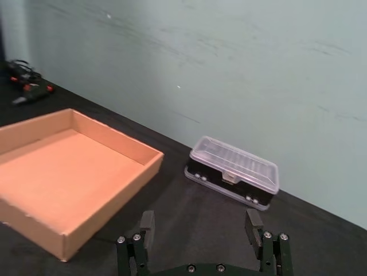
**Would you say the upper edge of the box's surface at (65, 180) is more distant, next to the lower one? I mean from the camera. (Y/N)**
Y

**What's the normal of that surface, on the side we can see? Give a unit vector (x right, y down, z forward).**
x=0.28, y=-0.85, z=-0.45

